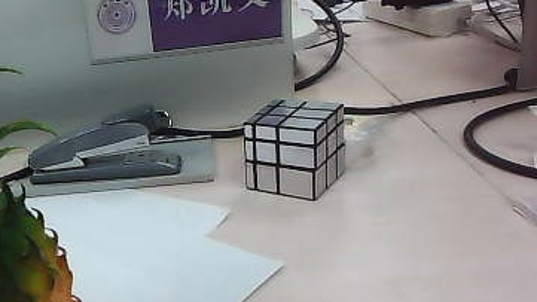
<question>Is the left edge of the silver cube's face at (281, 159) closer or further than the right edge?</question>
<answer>Further.</answer>
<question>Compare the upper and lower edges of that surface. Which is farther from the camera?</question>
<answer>The lower edge.</answer>
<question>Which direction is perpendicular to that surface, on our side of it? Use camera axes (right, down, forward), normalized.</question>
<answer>(-0.42, 0.36, -0.83)</answer>
